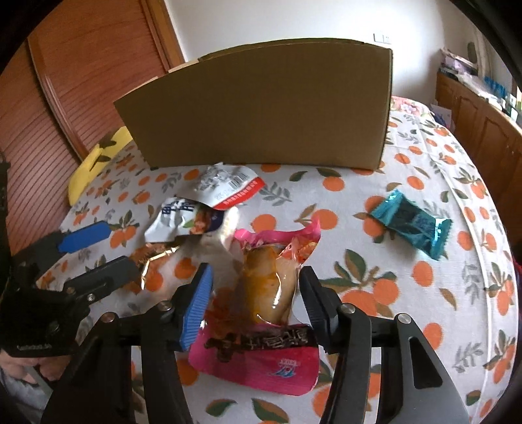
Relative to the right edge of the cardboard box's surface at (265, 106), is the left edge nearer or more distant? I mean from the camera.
more distant
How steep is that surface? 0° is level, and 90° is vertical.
88°
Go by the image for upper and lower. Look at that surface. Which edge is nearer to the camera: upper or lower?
upper
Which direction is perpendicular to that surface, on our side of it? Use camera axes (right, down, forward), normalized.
x=-0.24, y=0.79, z=-0.56
